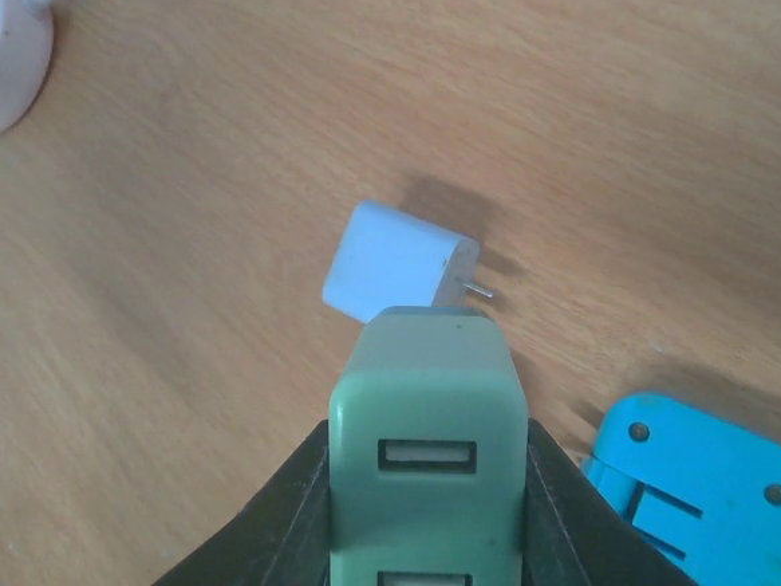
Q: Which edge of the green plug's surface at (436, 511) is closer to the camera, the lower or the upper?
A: Upper
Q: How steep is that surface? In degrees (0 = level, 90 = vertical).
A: 24 degrees
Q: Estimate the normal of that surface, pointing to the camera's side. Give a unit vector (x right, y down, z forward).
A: [-0.12, 0.14, -0.98]
